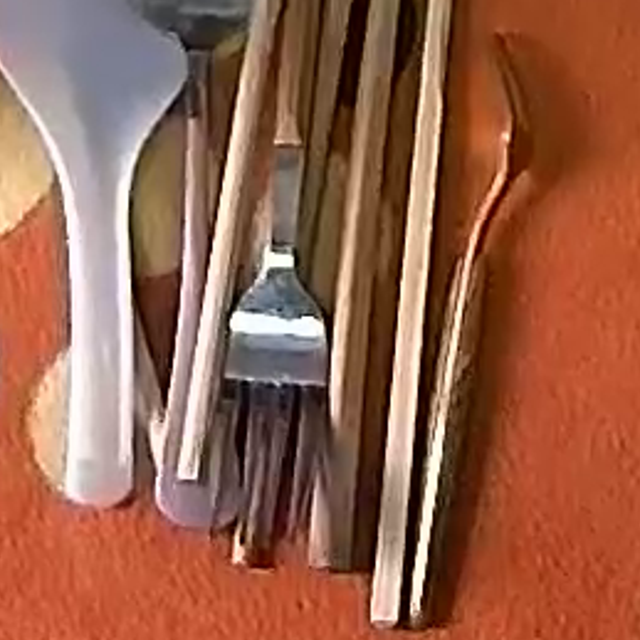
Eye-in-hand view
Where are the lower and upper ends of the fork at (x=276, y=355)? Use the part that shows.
(x=269, y=566) and (x=285, y=141)
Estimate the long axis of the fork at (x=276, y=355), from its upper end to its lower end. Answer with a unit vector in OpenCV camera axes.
[-0.03, 0.99, -0.12]
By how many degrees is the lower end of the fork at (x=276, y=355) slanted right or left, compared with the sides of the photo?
2 degrees left
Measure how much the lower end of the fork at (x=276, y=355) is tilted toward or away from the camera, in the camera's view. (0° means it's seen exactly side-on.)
6 degrees toward the camera
